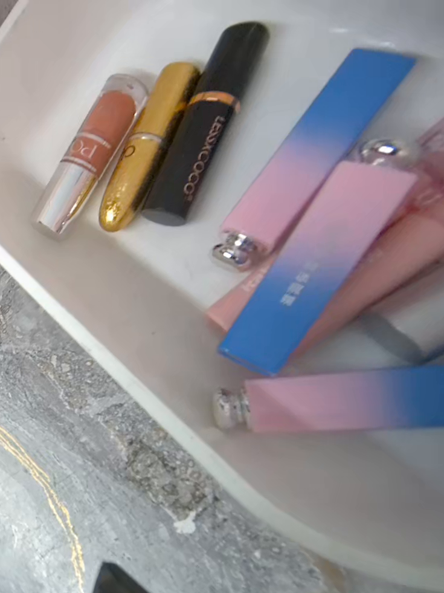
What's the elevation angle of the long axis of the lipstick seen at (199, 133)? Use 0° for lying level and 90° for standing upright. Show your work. Ends: lower (156, 222); upper (254, 21)
Axis, upper to lower (right, down, forward): (-0.38, 0.89, -0.24)
Up: (0.01, -0.22, -0.97)
Result: 2°
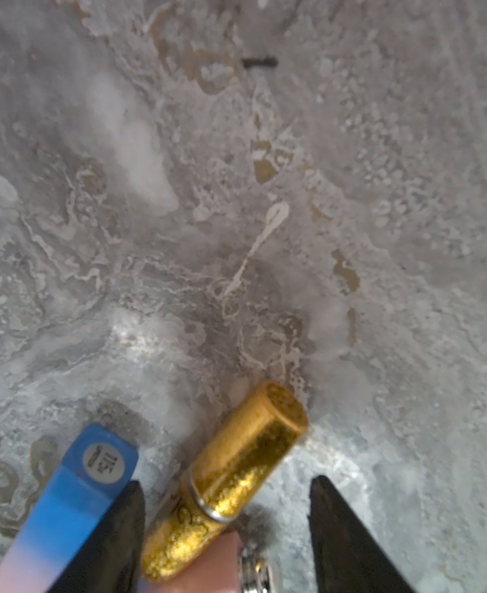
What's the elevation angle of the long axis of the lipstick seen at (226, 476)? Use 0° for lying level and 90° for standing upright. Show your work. Ends: upper (291, 392); lower (147, 579)
Axis, lower to upper (right, down, forward): (0.58, -0.80, -0.17)
Up: (-0.01, 0.29, -0.96)
Result: 4°
